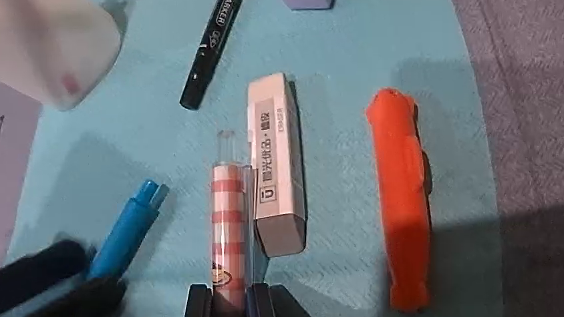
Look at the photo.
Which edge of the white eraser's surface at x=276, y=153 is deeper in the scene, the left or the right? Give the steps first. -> Normal (right, down, forward): (-0.41, -0.38, -0.83)
Result: Left.
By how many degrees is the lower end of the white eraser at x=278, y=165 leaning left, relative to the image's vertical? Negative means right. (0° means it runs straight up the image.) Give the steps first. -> Ends: lower x=284, y=257; upper x=270, y=74
Result: -4
